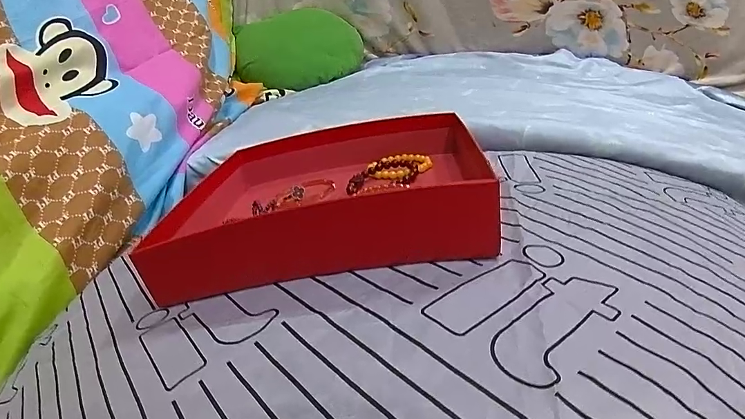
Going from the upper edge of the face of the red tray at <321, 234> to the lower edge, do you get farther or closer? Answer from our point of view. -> Farther.
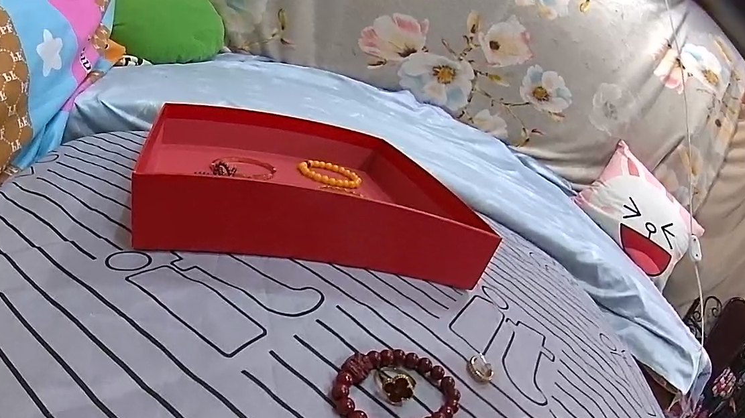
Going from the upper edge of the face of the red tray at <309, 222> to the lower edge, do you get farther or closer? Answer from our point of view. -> Farther.
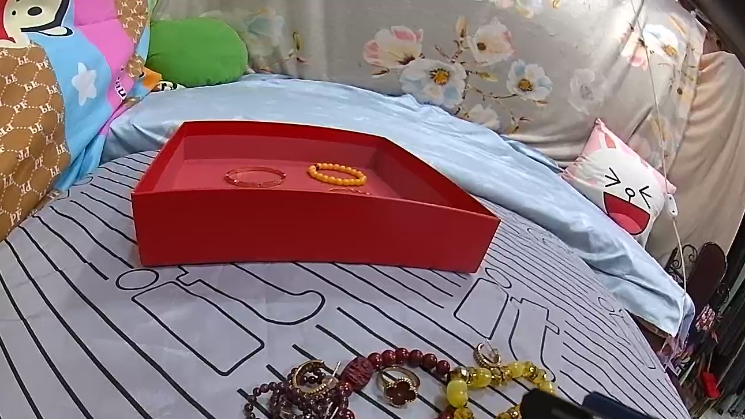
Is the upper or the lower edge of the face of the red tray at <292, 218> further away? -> Lower.
